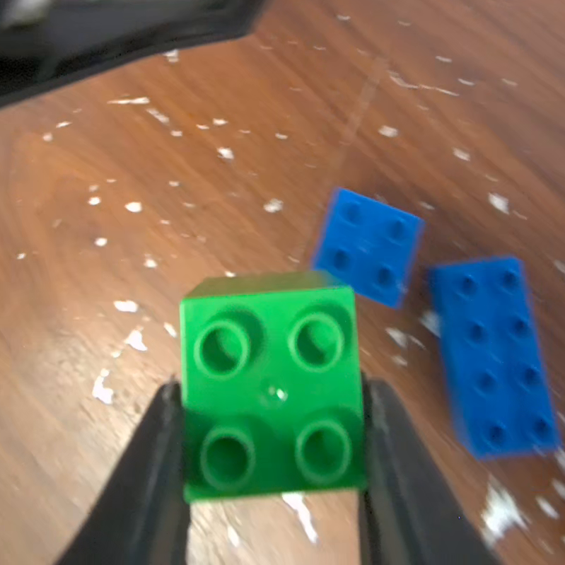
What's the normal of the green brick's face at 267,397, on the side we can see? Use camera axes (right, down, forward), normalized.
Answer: x=0.05, y=0.14, z=-0.99
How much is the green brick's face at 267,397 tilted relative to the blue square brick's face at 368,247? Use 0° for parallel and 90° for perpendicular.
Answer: 9°
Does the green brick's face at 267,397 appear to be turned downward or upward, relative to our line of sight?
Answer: Down
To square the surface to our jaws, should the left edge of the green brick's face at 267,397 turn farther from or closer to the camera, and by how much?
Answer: 0°
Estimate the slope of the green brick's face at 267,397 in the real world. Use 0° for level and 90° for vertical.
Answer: 8°
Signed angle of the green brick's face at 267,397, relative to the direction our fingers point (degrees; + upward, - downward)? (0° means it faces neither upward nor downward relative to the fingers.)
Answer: 34
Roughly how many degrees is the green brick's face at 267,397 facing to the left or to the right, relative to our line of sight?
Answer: 1° right
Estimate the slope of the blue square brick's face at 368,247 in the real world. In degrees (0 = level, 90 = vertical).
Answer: 1°
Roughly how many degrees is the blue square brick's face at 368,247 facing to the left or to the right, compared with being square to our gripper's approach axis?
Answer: 6° left
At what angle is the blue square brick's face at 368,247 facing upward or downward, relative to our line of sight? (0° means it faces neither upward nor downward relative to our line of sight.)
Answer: 4° up
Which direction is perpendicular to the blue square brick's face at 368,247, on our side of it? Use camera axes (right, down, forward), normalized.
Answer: x=-0.03, y=0.00, z=-1.00
